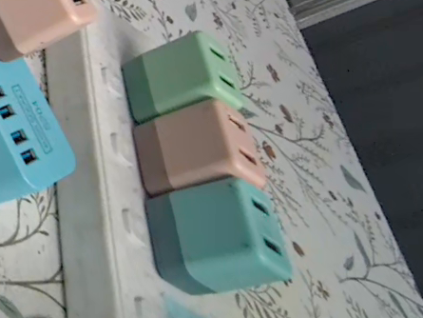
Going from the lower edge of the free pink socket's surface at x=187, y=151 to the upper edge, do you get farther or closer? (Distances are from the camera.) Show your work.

Normal (right, down, forward): (-0.51, -0.37, -0.77)
Result: farther

